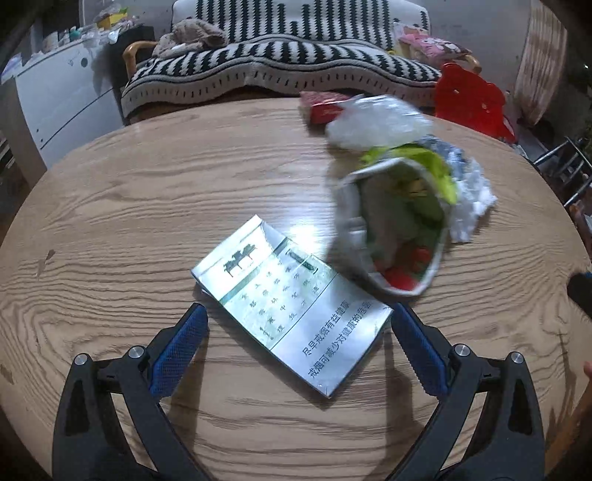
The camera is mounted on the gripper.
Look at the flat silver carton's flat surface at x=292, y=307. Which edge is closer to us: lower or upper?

Lower

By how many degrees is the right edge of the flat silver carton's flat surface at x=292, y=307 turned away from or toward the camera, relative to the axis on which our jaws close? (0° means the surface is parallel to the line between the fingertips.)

0°

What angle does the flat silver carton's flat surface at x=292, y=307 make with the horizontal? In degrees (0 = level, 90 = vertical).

4°

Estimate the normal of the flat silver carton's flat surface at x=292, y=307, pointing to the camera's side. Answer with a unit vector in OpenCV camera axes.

x=0.01, y=-0.53, z=-0.85

